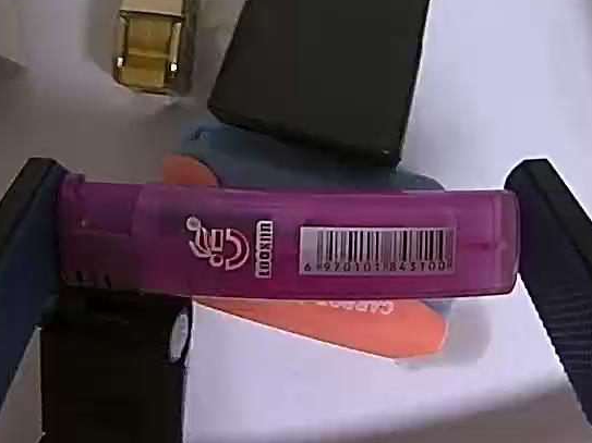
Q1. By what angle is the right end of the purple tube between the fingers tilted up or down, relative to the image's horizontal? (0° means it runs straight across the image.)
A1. Down by 1°.

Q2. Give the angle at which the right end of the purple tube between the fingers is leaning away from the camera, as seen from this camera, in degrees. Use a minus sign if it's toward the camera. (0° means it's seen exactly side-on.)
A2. -2

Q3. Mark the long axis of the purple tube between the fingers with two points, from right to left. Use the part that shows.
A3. 518,240 and 56,233

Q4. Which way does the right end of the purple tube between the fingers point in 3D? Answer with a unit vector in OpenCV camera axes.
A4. (1.00, 0.01, -0.01)

